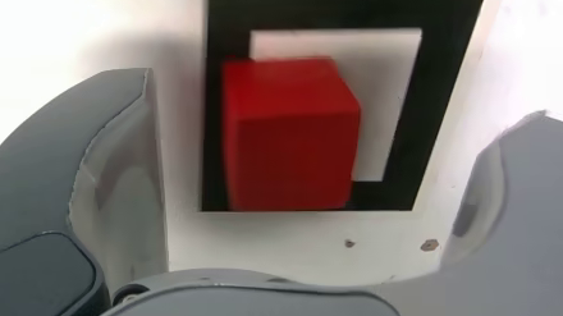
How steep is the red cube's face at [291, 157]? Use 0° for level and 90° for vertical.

3°

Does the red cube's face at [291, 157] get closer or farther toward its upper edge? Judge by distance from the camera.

Closer

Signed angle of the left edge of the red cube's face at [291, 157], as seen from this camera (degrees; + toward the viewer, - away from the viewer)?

15

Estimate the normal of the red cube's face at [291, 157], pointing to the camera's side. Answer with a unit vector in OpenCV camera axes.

[0.19, 0.57, -0.80]

